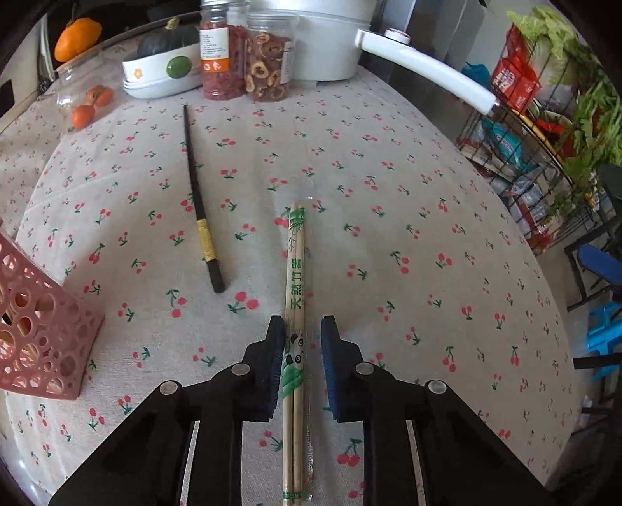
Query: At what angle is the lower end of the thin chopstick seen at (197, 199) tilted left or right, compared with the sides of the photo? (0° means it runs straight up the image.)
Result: 11° right
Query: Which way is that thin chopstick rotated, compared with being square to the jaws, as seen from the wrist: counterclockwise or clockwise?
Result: Counterclockwise
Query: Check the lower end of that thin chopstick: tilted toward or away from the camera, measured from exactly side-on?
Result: Toward
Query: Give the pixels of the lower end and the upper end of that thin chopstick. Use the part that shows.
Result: (220, 293) and (185, 105)
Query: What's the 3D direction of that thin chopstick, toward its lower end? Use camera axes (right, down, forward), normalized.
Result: (0.41, 0.81, -0.41)
